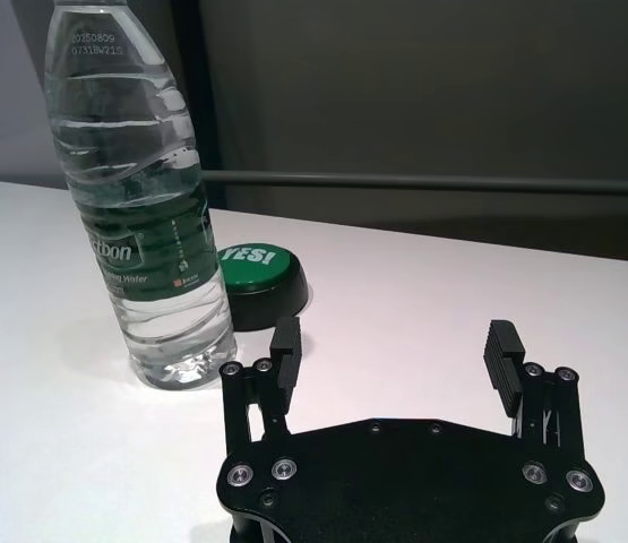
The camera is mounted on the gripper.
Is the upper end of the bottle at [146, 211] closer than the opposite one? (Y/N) Y
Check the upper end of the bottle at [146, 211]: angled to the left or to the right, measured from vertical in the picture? Left
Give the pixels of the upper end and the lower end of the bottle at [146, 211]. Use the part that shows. [89, 0] and [194, 386]
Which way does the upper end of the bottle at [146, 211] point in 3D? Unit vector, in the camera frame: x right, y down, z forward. [-0.06, -0.86, -0.51]
